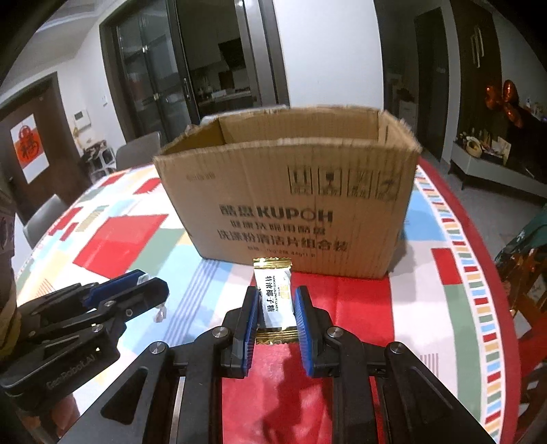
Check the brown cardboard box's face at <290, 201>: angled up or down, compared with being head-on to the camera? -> down
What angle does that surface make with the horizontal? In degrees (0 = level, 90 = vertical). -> 88 degrees
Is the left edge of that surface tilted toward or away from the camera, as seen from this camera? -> away
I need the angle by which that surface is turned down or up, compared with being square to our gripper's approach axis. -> down by 32 degrees
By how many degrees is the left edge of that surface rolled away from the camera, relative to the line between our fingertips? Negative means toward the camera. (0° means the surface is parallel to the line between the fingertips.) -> 15
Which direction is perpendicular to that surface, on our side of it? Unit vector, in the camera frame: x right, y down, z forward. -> x=-0.27, y=0.66, z=-0.70
